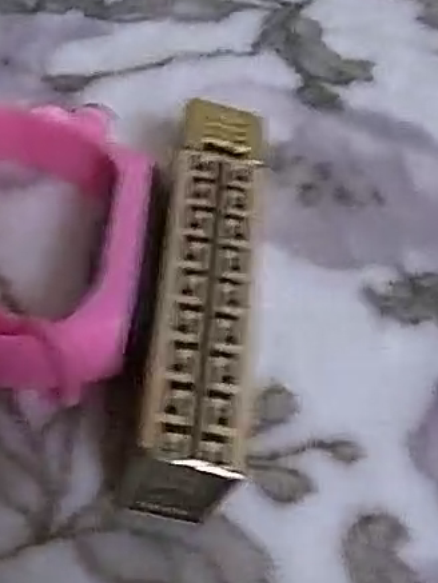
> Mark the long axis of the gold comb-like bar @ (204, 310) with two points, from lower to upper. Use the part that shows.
(186, 521) and (214, 100)
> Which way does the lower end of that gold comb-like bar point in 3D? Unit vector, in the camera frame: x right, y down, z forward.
x=-0.05, y=0.78, z=-0.63
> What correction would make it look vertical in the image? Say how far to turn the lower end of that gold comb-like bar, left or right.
turn it right by 4 deg
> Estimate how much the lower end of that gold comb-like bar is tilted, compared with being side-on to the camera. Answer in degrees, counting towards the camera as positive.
40
